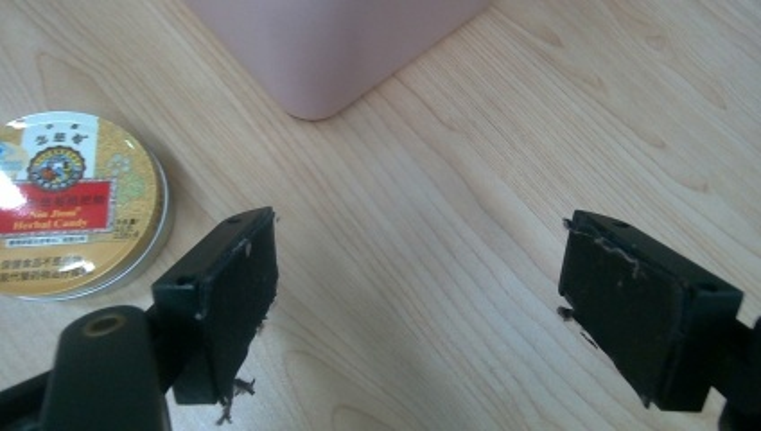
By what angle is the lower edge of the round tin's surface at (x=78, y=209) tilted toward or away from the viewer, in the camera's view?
Toward by 19°.
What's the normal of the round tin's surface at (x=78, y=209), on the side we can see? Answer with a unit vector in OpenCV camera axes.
[0.17, -0.28, -0.95]
